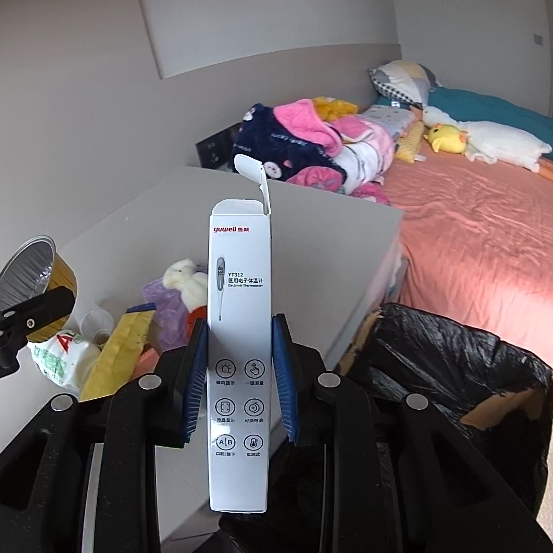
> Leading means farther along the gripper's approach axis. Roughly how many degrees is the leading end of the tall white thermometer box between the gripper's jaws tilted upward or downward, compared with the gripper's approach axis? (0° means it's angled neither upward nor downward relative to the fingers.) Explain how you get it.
Ends: upper (239,155); lower (239,512)
Axis, lower to upper (right, down, forward): x=-0.03, y=-0.97, z=0.22
Fingers: x=-0.12, y=-0.33, z=0.94
Result: 57 degrees upward
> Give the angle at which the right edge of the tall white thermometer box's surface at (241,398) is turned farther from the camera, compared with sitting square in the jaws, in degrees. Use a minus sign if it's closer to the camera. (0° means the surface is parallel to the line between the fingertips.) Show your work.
Normal (right, down, forward): x=0.14, y=-0.25, z=-0.96
Line between the fingertips: x=0.99, y=0.00, z=0.13
Result: 1
